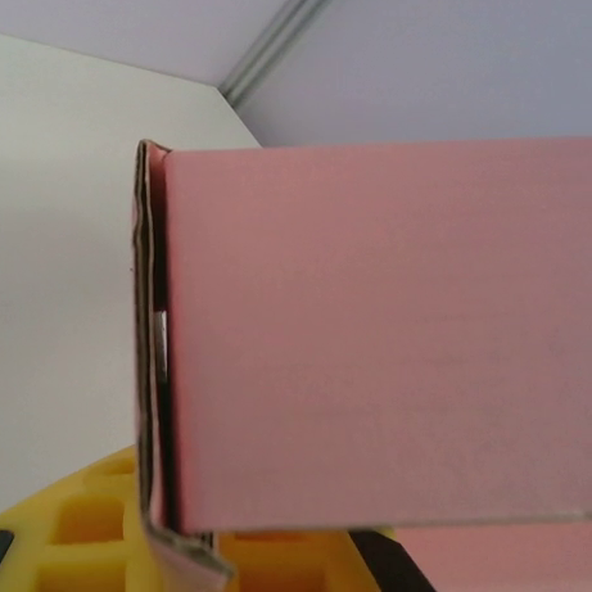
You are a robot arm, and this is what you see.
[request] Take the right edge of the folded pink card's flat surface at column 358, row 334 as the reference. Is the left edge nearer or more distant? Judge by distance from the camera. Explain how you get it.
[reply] Normal (right, down, forward): (0.22, -0.28, -0.93)
Result: nearer
